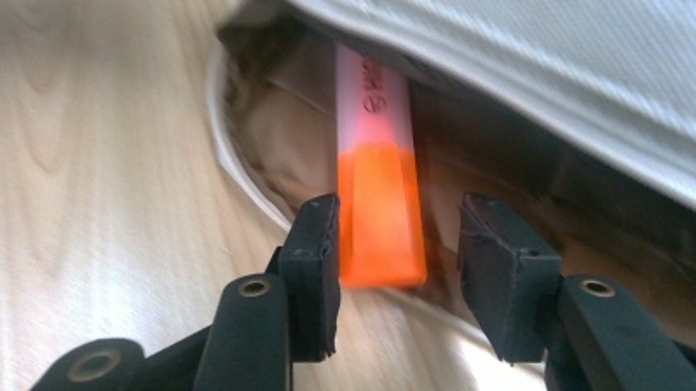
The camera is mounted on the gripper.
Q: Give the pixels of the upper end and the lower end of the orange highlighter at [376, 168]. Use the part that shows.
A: [364, 43] and [387, 288]
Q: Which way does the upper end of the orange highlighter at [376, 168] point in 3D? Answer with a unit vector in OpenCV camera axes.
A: x=-0.06, y=-0.92, z=0.40
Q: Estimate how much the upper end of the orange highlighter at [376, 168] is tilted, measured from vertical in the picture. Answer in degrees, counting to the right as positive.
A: -5
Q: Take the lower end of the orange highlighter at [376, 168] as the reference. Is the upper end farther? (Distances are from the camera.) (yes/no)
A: Yes
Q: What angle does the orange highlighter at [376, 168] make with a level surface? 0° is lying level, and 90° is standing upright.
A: 2 deg
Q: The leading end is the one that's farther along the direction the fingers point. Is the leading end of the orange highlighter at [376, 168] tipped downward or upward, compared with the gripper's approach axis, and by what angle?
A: 50 deg up
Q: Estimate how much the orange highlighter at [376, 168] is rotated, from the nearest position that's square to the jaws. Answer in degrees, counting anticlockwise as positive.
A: 6
